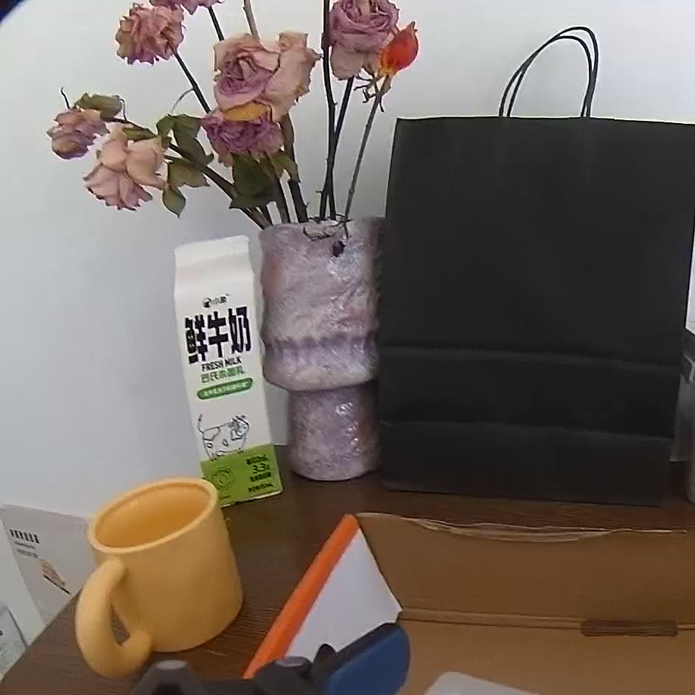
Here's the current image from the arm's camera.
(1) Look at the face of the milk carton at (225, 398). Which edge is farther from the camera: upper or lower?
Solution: the lower edge
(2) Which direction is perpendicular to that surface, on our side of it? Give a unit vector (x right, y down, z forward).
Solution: [0.24, 0.14, -0.96]
